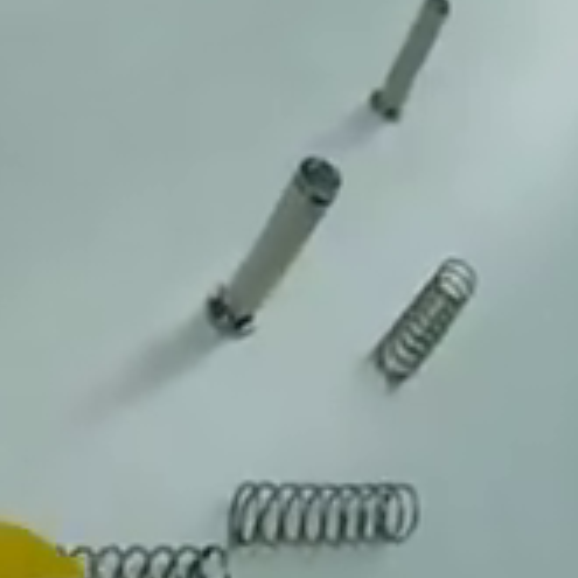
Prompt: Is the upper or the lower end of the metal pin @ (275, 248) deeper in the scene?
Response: Lower.

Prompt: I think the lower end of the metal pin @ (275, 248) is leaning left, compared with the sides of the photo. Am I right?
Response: Yes.

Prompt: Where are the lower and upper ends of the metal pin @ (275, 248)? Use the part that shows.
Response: (218, 330) and (328, 163)

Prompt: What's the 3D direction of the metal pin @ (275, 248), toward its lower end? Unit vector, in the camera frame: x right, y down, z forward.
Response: x=-0.44, y=0.56, z=0.71

